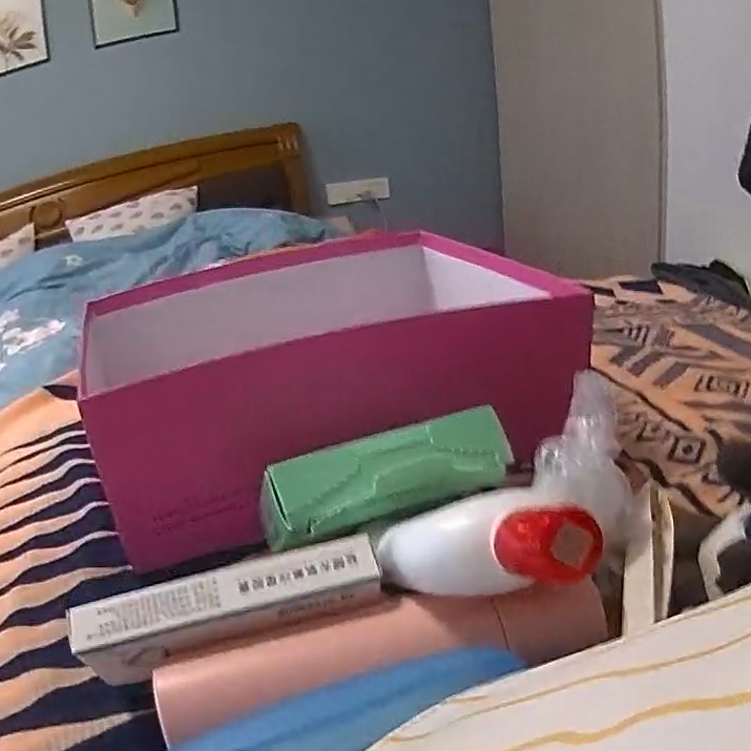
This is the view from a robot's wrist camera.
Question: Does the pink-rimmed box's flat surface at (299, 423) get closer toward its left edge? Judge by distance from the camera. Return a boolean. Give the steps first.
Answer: Normal (right, down, forward): (0.38, 0.31, -0.87)
Result: True

